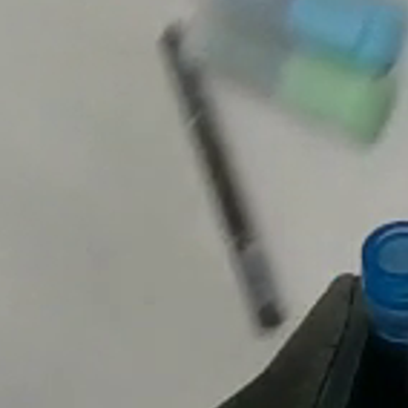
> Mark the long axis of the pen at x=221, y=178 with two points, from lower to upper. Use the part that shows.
x=273, y=329 and x=168, y=25
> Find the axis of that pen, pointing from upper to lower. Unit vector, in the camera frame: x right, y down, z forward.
x=0.27, y=0.82, z=-0.51
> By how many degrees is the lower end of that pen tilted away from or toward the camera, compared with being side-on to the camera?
32 degrees toward
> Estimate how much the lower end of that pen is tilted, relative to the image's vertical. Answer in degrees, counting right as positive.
19
